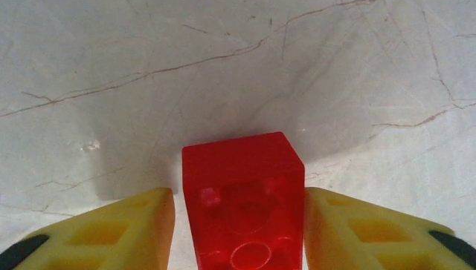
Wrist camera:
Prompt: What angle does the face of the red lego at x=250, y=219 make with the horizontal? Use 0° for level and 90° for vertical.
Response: 0 degrees

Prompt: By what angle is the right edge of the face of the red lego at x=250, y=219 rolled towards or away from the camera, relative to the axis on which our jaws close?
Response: away by 10 degrees

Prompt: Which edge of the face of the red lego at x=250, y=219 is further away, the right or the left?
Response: right

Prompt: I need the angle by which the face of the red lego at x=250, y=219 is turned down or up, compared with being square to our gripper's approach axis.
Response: up by 3 degrees

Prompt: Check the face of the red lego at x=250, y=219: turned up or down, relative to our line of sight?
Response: down

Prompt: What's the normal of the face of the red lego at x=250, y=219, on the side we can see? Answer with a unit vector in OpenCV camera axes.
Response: [0.19, 0.51, -0.84]

